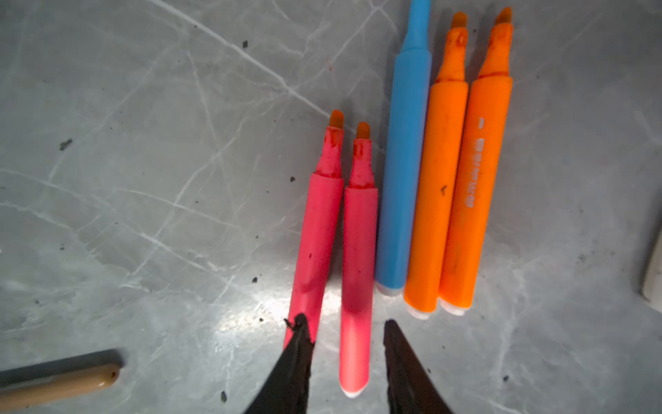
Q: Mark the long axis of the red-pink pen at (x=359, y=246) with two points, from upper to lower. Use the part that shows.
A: (x=363, y=122) and (x=354, y=397)
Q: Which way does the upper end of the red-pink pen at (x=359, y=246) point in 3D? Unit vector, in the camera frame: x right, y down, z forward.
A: x=0.02, y=-0.99, z=-0.15
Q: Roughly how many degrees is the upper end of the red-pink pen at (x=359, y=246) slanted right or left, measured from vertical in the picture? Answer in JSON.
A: {"direction": "right", "degrees": 2}
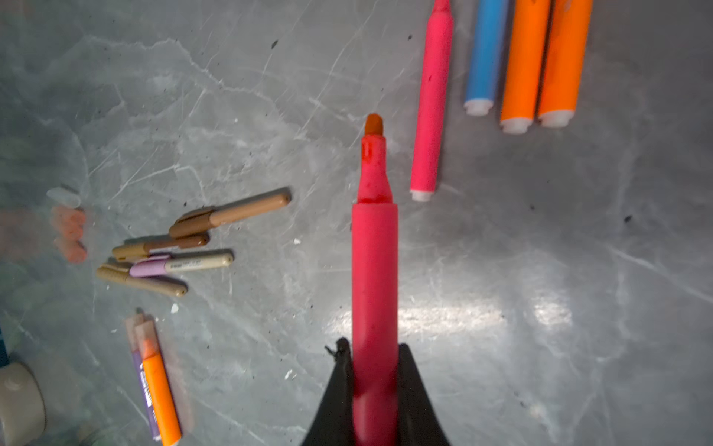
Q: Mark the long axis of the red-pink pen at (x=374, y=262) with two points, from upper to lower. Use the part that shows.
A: (x=372, y=114) and (x=378, y=445)
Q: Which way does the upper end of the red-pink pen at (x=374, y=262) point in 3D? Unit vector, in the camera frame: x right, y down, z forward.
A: x=-0.02, y=-1.00, z=-0.03
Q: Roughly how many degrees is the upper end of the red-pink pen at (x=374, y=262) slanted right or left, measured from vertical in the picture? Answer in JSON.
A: {"direction": "left", "degrees": 1}
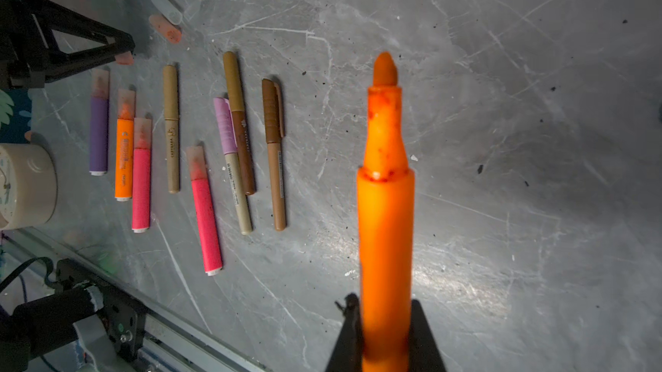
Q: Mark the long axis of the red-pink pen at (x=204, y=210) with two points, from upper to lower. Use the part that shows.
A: (x=194, y=146) and (x=215, y=274)
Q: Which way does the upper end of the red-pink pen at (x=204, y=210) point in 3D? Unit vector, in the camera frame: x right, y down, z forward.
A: x=-0.20, y=-0.98, z=0.03
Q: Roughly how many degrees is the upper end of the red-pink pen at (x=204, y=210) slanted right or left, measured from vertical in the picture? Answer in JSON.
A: {"direction": "left", "degrees": 9}
